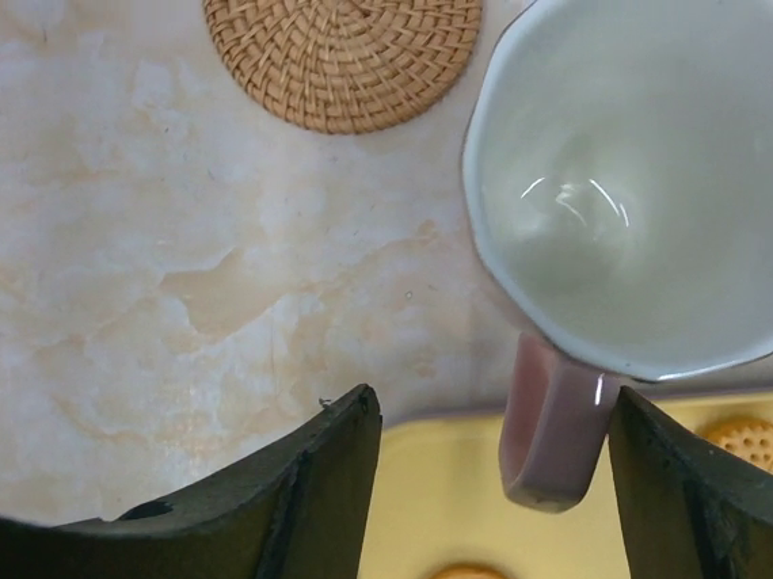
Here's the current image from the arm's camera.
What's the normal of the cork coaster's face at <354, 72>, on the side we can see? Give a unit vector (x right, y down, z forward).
(-0.08, -0.05, -1.00)

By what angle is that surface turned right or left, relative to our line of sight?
7 degrees left

